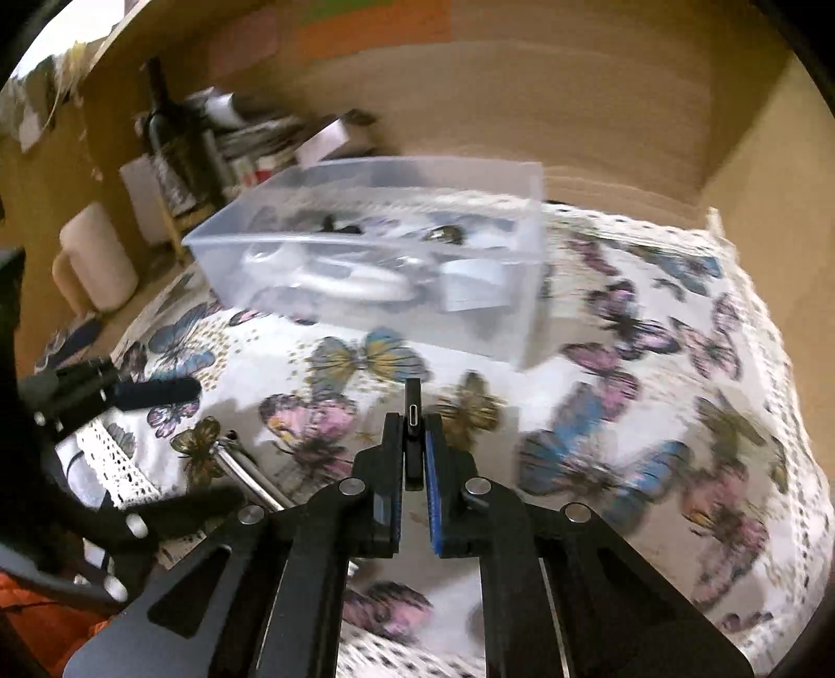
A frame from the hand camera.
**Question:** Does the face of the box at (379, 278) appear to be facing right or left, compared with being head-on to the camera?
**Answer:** Left.

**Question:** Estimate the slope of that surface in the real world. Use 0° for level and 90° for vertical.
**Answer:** 89 deg.

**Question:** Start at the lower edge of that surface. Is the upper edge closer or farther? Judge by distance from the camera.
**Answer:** Closer.

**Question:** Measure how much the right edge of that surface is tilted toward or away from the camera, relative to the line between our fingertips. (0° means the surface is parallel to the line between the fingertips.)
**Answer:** Toward by 20 deg.

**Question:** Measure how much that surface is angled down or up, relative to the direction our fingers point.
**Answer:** Down by 37 deg.

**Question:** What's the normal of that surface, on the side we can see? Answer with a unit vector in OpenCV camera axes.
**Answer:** [-0.32, 0.73, -0.61]

